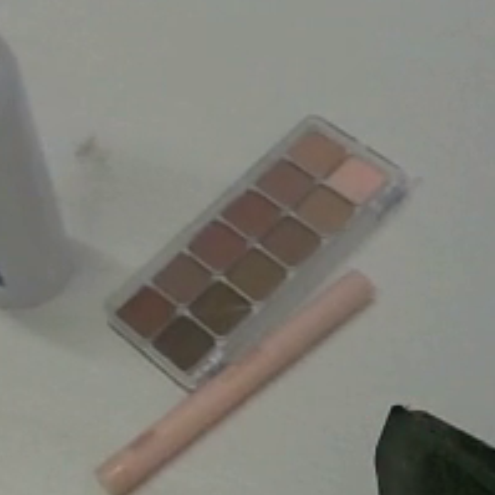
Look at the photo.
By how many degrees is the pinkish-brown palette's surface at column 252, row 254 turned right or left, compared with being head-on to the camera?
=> 1° right
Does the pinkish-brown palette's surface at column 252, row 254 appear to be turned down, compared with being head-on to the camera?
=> no
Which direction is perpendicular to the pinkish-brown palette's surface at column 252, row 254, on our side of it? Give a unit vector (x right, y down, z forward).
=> (0.01, -0.54, -0.84)
